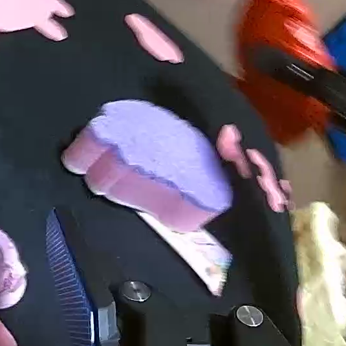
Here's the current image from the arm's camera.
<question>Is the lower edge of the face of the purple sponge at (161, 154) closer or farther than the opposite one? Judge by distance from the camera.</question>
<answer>closer</answer>
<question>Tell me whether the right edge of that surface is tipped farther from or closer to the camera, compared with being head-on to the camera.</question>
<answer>farther</answer>
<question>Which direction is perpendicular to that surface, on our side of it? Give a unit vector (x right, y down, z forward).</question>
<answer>[0.72, -0.48, -0.51]</answer>
